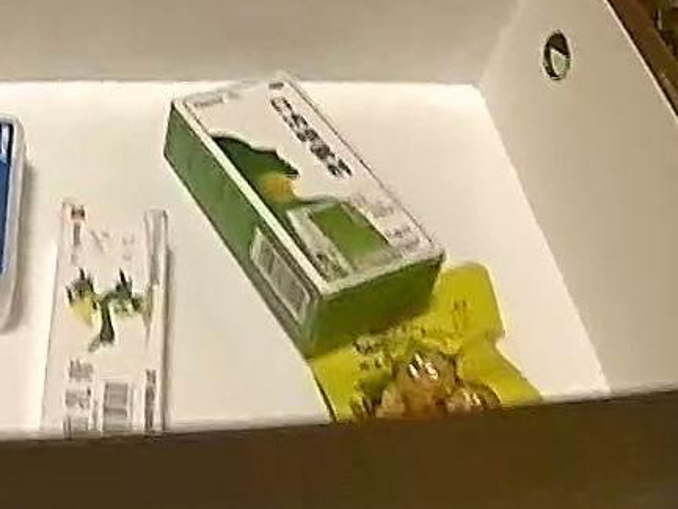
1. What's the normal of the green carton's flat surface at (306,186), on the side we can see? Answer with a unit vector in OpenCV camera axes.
x=0.21, y=-0.68, z=-0.70
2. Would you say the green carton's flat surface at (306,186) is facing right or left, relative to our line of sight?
Right.
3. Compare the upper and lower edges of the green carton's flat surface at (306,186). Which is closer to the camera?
The lower edge.
